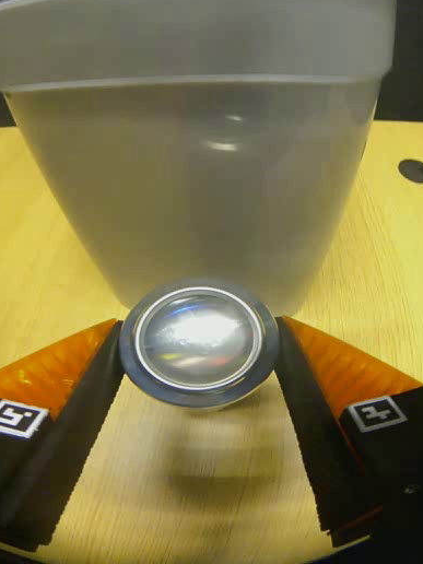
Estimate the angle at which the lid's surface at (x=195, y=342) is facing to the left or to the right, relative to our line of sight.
left by 2 degrees

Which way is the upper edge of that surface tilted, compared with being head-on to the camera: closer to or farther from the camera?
farther

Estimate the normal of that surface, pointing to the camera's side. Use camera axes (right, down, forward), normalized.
[0.01, -0.42, -0.91]

